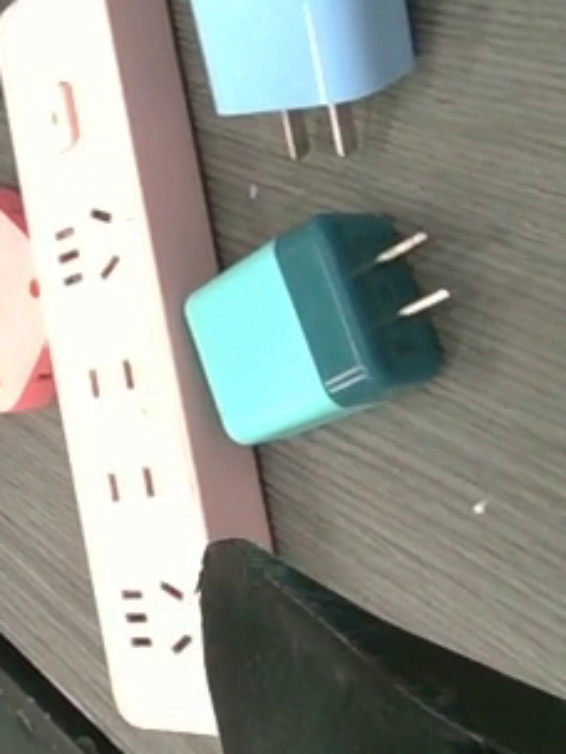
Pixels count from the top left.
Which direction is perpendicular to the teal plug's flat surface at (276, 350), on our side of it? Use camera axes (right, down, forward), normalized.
(-0.60, 0.10, -0.80)

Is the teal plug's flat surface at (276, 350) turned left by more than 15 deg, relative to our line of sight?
Yes.

